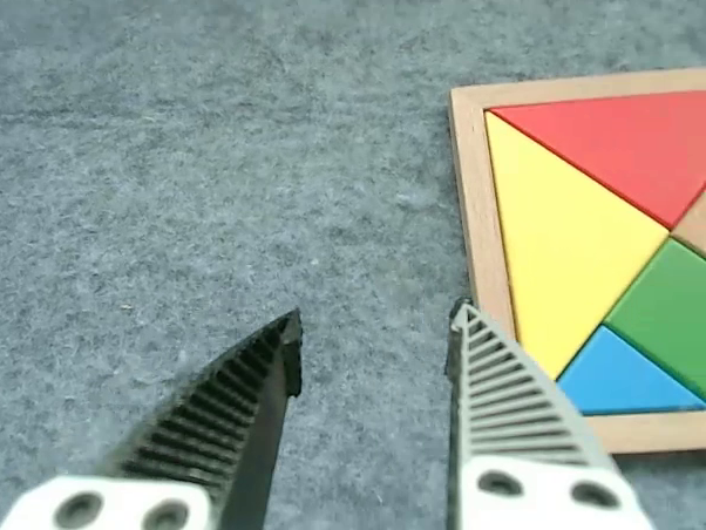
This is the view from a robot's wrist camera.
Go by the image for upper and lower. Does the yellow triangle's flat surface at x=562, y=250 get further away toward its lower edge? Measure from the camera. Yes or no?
no
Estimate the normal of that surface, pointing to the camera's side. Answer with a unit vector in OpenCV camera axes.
x=-0.09, y=-0.32, z=-0.94
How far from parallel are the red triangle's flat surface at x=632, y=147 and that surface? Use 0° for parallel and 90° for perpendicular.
1°
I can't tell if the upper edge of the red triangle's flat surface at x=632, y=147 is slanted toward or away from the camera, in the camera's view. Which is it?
away
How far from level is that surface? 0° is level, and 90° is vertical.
1°
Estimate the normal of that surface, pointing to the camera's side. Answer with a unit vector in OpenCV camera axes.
x=-0.08, y=-0.33, z=-0.94
